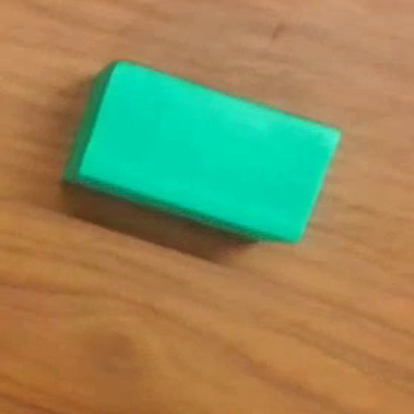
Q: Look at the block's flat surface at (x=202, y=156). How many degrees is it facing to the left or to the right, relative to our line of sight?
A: right by 11°
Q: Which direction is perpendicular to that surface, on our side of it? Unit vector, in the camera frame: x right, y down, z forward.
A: (0.20, 0.00, -0.98)
